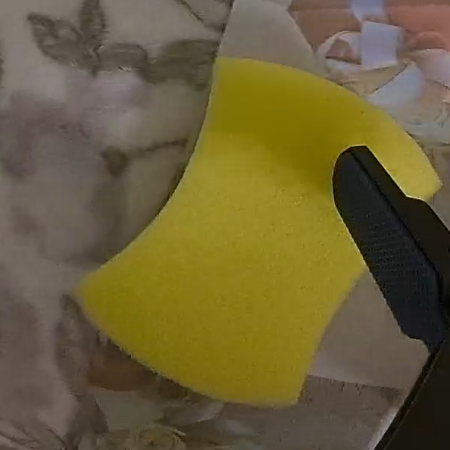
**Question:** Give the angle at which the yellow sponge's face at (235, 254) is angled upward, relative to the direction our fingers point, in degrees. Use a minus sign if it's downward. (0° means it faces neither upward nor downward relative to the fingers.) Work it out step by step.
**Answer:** Normal (right, down, forward): (-0.02, 0.14, -0.99)
Fingers: (-0.15, -0.64, 0.75)
Result: 32

